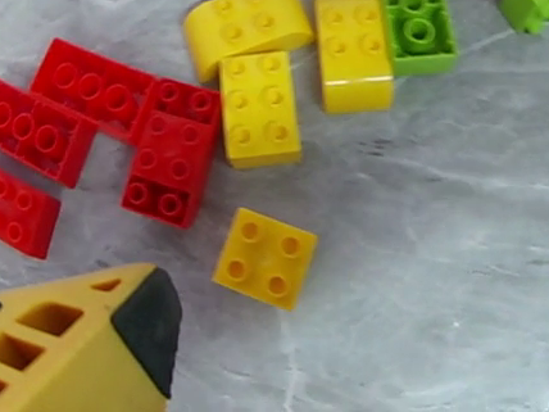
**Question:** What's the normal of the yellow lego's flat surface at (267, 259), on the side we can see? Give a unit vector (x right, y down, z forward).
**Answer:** [-0.06, -0.16, -0.98]

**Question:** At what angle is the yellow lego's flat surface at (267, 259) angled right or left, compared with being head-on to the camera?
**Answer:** Left by 4°

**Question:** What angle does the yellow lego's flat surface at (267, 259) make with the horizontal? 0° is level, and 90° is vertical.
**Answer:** 1°

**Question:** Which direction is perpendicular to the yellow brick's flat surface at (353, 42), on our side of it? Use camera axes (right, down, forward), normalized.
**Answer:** [-0.07, -0.18, -0.98]

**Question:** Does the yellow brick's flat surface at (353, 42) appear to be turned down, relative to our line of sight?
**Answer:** No

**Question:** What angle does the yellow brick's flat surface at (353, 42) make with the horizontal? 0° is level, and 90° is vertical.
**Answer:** 1°

